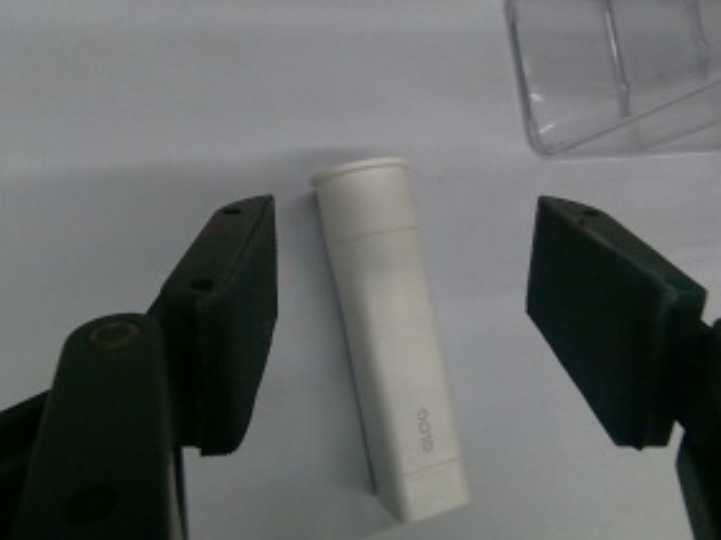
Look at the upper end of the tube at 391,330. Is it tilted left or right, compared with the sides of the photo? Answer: Left.
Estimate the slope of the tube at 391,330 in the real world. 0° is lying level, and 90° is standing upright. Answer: 3 deg.
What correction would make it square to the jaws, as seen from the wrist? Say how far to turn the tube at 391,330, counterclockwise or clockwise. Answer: Turn it clockwise by 12 deg.
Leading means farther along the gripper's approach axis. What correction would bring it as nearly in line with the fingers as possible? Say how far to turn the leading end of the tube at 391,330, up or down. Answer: Turn it down by 70 deg.
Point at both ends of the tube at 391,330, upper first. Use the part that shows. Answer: 357,161 and 430,518
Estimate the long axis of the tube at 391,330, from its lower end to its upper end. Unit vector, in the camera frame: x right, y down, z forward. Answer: (-0.20, -0.98, -0.02)
